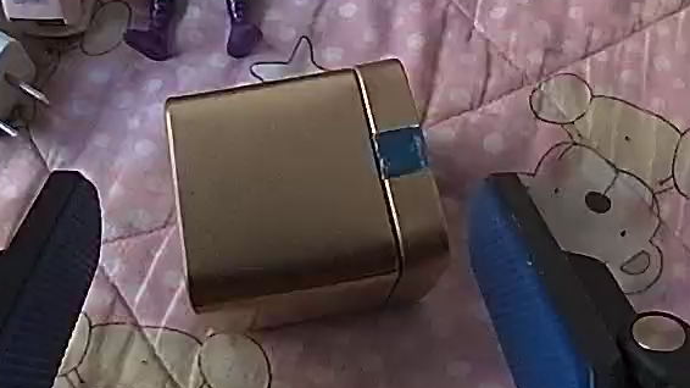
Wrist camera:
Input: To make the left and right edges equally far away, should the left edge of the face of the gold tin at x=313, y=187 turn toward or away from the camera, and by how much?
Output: Turn it 2° toward the camera
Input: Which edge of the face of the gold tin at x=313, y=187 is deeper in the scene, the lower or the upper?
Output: The upper edge
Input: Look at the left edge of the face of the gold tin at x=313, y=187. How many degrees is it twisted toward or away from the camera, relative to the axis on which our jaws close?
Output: 4° away from the camera
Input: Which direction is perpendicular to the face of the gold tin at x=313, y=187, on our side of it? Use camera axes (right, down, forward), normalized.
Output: [0.01, -0.29, -0.96]
